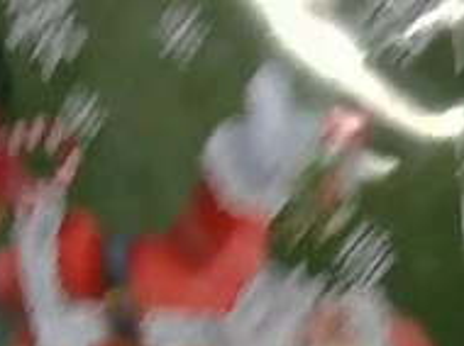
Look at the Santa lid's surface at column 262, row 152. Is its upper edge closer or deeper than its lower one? closer
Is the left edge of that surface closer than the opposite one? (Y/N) N
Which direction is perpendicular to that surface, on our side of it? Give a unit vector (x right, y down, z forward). [-0.49, 0.21, -0.84]
